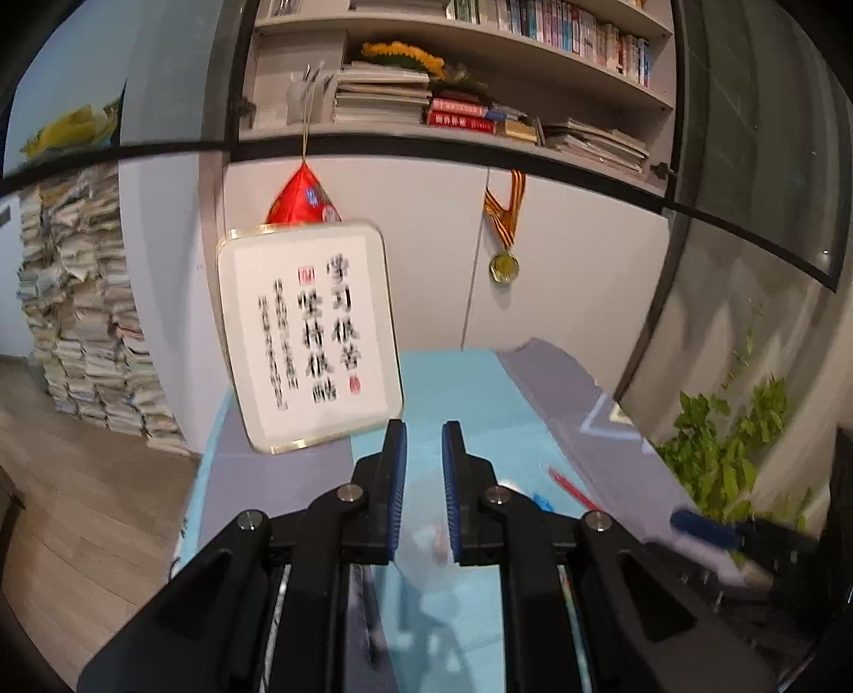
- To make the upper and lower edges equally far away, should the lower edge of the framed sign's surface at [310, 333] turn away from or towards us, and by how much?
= Turn it towards us by 2 degrees.
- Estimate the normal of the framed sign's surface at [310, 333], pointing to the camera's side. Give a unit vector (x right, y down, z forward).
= x=0.47, y=0.08, z=-0.88
